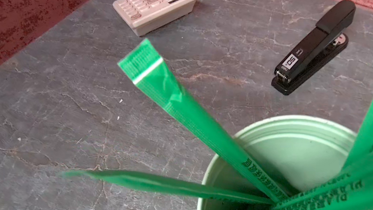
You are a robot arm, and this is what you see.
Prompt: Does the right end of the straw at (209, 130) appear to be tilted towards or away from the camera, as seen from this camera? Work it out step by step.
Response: Ends: right (284, 200); left (126, 53)
Axis, left to right (right, down, forward): [0.66, 0.58, 0.47]
Result: Away from the camera.

